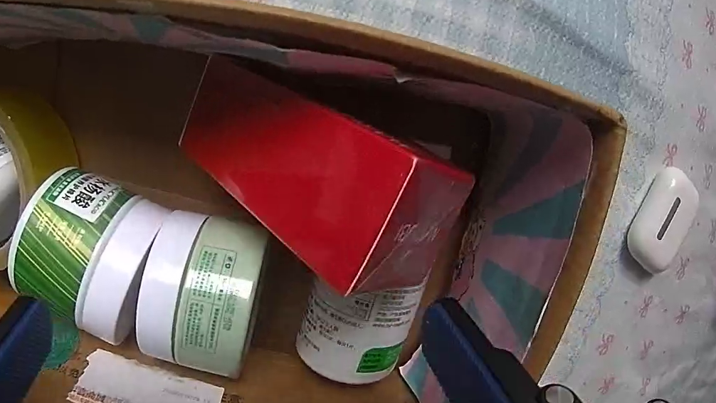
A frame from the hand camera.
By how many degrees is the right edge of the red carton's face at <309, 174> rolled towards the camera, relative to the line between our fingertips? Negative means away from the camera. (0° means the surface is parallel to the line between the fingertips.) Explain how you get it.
Normal (right, down, forward): [-0.47, -0.08, -0.88]
Line between the fingertips: [0.96, 0.00, 0.28]
Result: 44
